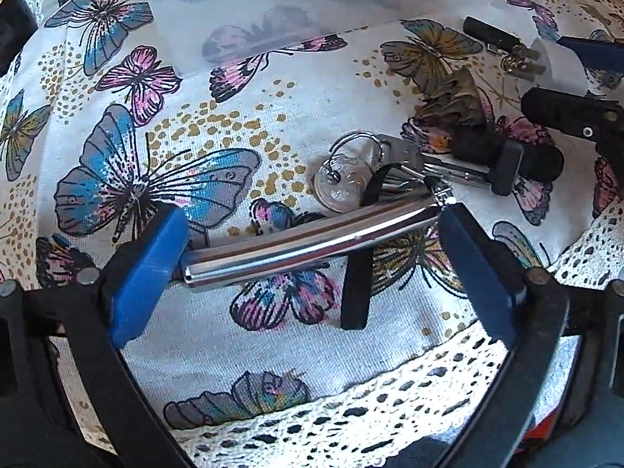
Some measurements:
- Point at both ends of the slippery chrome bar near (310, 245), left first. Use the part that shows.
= (181, 274) and (435, 202)
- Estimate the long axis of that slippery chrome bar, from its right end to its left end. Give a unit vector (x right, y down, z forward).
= (-0.95, 0.28, -0.11)
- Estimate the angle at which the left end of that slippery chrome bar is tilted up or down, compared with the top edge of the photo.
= 16° down.
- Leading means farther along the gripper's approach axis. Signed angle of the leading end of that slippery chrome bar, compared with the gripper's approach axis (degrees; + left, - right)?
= -75
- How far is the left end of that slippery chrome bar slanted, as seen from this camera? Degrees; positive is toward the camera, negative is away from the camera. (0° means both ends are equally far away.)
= 7
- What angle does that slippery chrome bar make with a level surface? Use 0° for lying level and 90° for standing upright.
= 1°.
